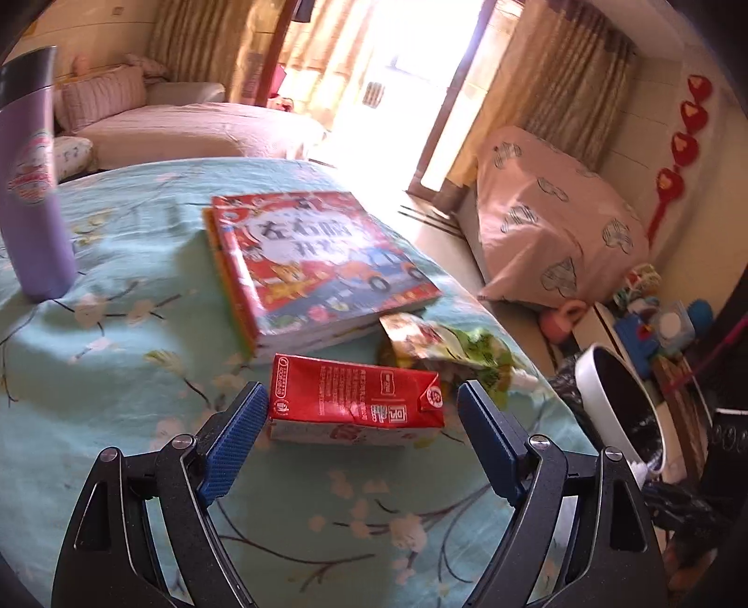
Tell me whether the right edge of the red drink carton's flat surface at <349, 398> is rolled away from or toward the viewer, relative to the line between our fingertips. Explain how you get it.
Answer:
Normal (right, down, forward): (0.29, -0.60, -0.75)
Line between the fingertips: (1.00, 0.01, 0.06)
Result: Away.
